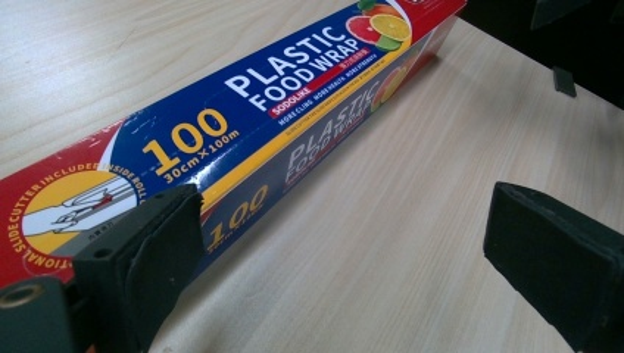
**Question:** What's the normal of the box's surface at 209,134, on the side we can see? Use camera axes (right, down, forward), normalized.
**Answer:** (0.24, -0.52, -0.82)

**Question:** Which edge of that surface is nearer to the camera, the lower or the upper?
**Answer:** lower

